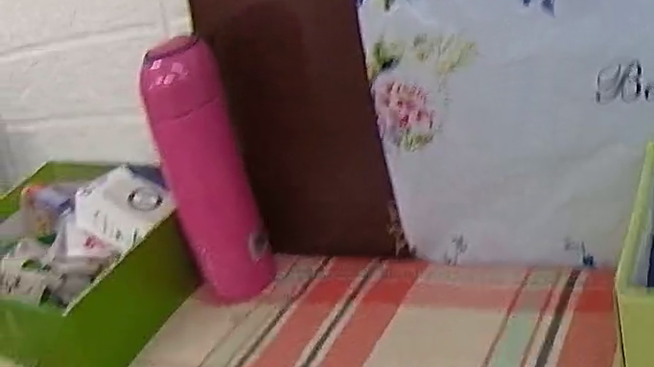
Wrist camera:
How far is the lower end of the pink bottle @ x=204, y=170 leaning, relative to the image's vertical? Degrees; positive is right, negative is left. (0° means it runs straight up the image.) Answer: 17
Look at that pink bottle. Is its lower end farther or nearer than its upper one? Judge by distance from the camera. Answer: farther
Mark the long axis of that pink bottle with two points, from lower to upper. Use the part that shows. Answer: x=250, y=297 and x=169, y=39
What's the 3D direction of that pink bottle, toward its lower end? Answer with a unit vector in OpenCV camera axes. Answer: x=0.26, y=0.87, z=0.42
